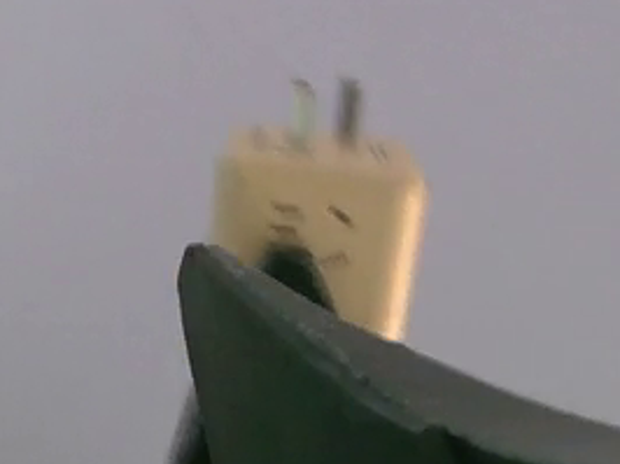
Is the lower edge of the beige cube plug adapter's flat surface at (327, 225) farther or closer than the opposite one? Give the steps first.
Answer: Normal (right, down, forward): [0.01, 0.22, -0.98]
Result: farther
